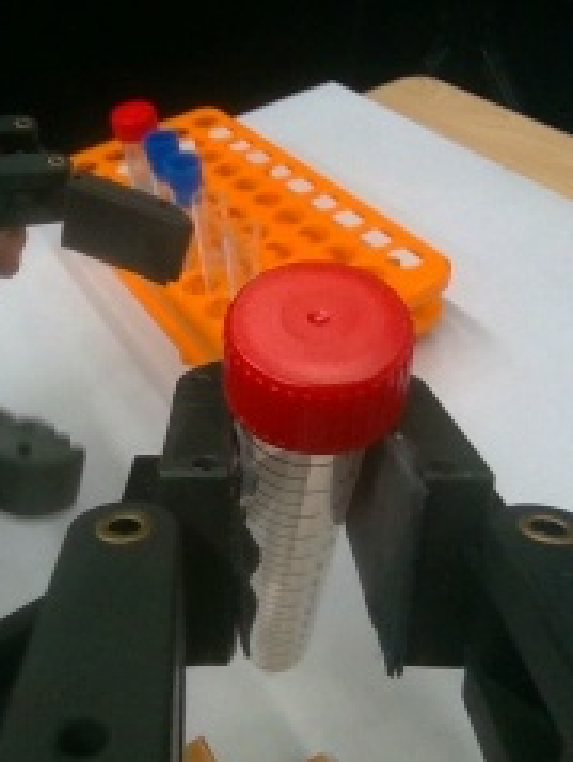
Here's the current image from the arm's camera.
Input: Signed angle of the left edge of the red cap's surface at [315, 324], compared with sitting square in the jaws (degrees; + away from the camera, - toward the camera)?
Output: 1
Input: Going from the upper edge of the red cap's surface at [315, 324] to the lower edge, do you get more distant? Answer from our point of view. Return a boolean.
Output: False
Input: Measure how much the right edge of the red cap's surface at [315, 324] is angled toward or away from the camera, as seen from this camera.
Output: 7° away.
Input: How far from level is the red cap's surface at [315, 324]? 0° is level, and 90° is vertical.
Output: 9°.
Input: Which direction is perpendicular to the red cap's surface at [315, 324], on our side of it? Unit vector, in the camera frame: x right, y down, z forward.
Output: [0.06, -0.62, -0.78]
